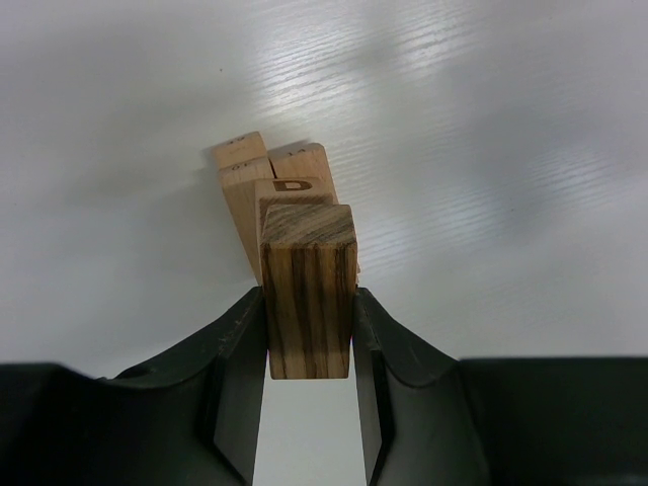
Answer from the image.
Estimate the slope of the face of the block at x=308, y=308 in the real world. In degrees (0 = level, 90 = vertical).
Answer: 9°
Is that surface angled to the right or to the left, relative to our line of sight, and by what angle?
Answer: 2° to the right
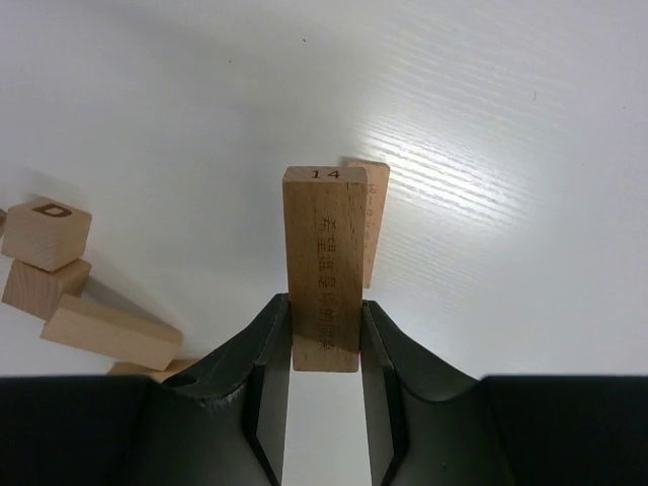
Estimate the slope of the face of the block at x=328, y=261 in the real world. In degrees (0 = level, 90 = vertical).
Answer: 12°
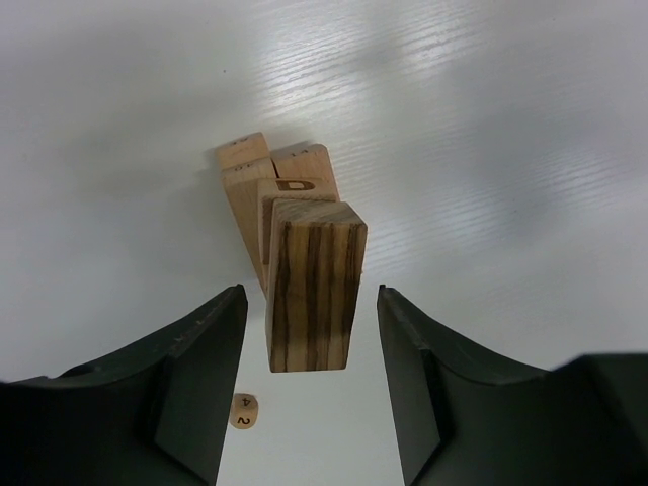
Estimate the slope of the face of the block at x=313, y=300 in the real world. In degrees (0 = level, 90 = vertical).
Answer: 3°
